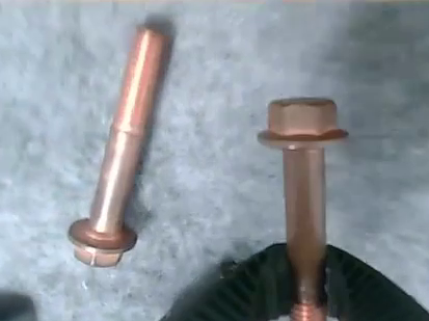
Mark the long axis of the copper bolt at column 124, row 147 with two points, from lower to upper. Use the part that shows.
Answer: column 93, row 265 and column 154, row 30
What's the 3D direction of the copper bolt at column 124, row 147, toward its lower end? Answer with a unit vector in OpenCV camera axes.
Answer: [-0.28, 0.91, 0.30]
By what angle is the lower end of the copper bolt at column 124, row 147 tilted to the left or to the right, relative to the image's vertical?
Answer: 15° left
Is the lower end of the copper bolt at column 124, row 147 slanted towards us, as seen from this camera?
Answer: no
